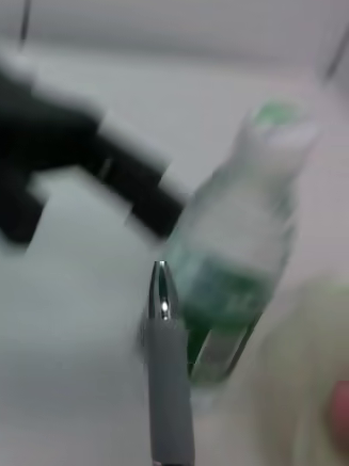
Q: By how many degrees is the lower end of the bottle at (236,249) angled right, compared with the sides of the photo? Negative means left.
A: -16
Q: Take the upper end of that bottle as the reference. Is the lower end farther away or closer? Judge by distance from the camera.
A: Farther away.
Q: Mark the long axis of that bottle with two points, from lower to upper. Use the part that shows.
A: (196,393) and (277,101)
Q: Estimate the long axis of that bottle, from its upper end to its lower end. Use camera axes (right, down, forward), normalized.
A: x=-0.18, y=0.84, z=0.52
